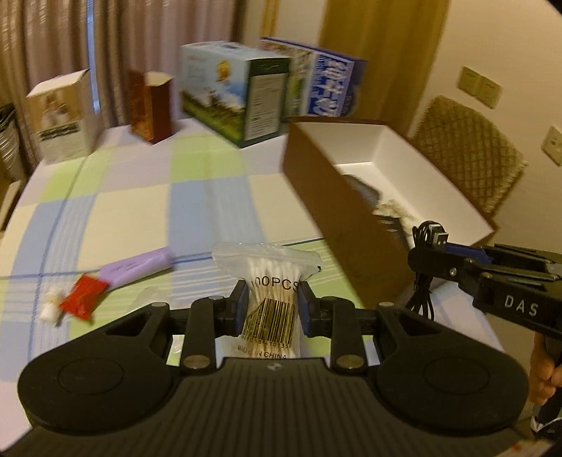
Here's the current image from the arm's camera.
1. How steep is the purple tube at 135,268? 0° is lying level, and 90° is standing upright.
8°.
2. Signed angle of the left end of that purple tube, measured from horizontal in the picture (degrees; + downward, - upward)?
20
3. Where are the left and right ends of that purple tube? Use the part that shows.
99,281 and 171,255
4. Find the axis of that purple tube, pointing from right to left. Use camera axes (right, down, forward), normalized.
[-0.89, 0.33, -0.32]
